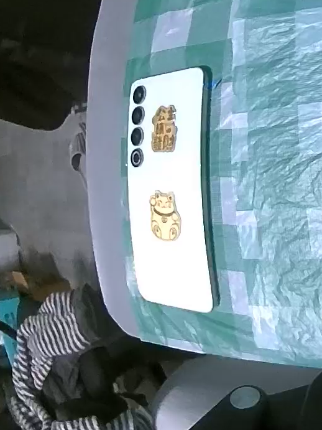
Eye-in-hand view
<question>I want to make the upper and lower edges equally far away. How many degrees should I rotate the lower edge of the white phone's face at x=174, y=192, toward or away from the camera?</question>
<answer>turn it 5 degrees toward the camera</answer>
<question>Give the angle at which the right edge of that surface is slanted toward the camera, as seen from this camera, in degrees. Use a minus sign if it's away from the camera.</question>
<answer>40</answer>
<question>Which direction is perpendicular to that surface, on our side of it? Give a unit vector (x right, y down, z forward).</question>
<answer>[-0.67, 0.12, -0.73]</answer>
